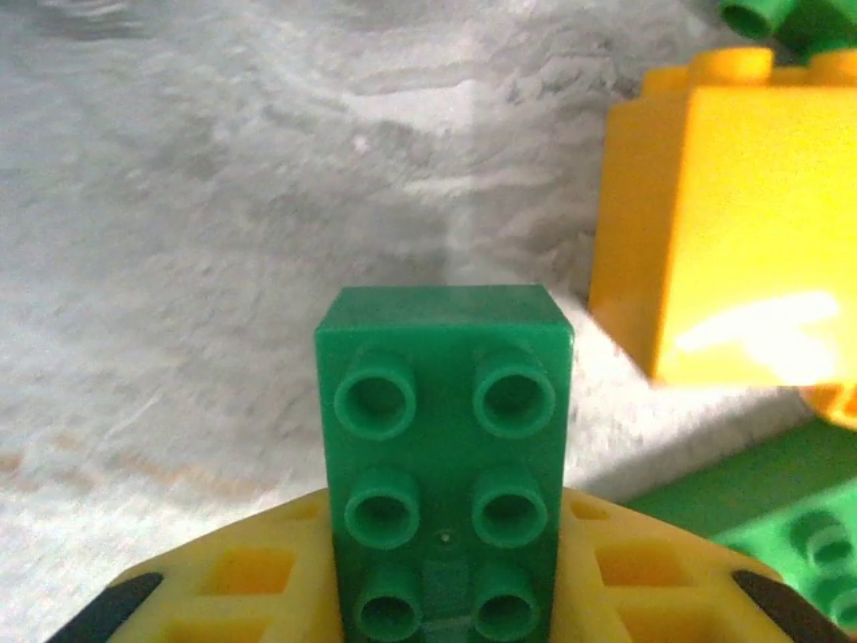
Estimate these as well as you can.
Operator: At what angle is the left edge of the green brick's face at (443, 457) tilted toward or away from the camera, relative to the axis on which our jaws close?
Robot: 2° toward the camera
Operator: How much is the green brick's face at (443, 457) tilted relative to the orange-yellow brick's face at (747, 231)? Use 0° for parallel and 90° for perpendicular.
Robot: 5°
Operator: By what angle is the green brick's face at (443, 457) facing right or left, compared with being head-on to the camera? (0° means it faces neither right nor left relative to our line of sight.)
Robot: 3° right
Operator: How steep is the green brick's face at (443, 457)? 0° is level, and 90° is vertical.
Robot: 4°
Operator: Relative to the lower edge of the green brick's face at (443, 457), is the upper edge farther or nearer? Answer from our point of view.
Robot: nearer
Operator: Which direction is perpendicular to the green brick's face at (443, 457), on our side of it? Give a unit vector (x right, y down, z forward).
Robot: [0.02, 0.25, -0.97]
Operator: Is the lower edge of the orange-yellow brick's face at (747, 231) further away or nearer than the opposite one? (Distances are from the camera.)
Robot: further away
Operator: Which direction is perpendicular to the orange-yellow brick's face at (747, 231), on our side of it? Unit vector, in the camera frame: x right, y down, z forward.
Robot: [-0.04, 0.31, -0.95]
